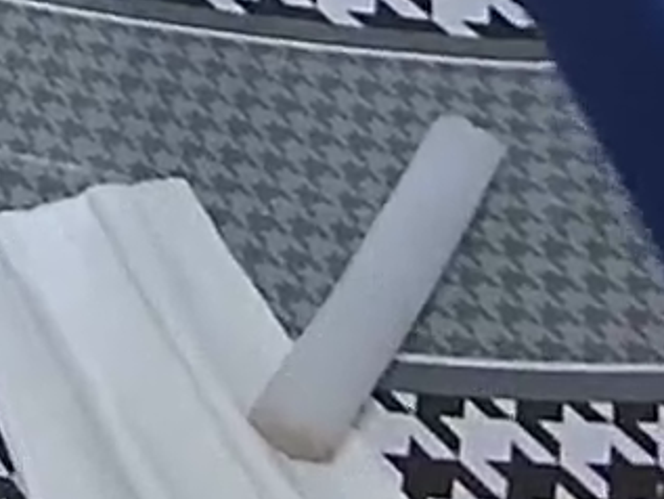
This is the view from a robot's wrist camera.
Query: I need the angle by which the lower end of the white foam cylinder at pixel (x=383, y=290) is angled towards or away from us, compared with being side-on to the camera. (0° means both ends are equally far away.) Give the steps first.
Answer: Ends: lower (x=282, y=454); upper (x=473, y=120)
Axis, upper to lower (right, down, forward): x=-0.39, y=0.72, z=-0.57
Result: Towards by 35 degrees
